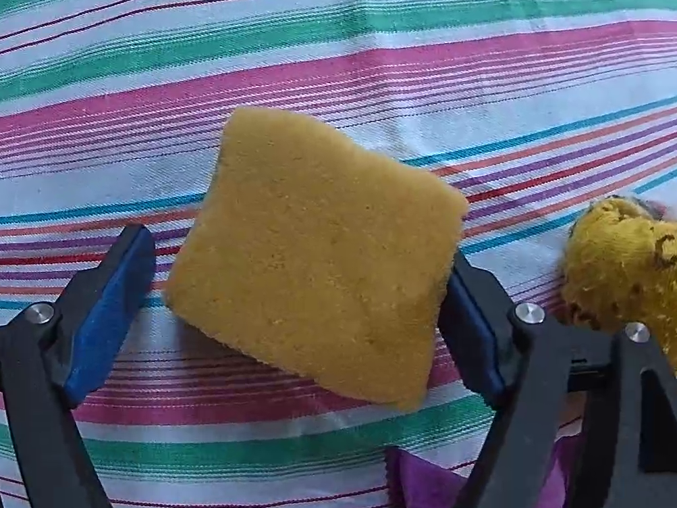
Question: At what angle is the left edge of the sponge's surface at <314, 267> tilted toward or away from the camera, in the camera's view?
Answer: toward by 2 deg

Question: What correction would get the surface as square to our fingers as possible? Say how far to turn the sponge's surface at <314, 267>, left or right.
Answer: turn it right by 3 deg

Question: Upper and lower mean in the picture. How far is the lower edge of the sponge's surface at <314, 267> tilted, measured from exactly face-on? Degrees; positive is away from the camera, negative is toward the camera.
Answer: 5

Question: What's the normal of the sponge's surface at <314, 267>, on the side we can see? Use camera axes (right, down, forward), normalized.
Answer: (0.10, 0.06, -0.99)

